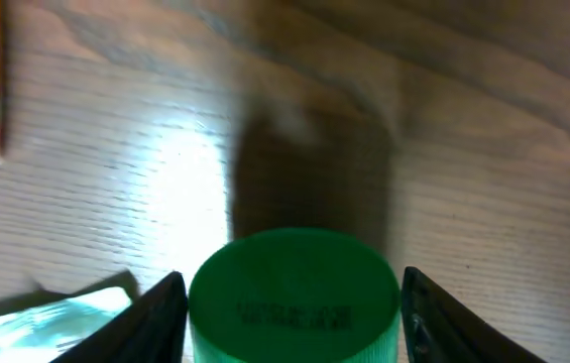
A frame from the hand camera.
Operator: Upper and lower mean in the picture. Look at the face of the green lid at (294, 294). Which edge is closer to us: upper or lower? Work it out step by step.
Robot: Normal (right, down, forward): (-0.02, -0.82, -0.57)
Result: lower
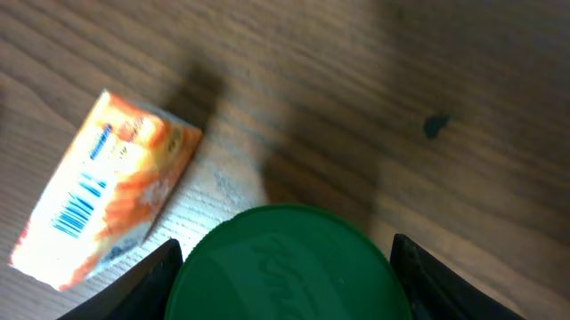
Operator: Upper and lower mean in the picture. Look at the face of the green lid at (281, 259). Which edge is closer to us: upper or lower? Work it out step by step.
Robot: Normal (right, down, forward): (0.08, -0.47, -0.88)
Result: lower
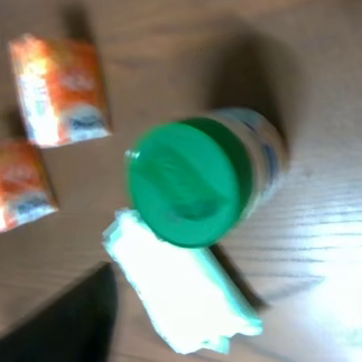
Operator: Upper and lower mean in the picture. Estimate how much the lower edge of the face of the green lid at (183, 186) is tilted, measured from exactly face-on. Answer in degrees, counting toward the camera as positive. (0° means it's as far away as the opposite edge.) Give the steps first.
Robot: Normal (right, down, forward): (-0.50, 0.25, -0.83)
Result: -18
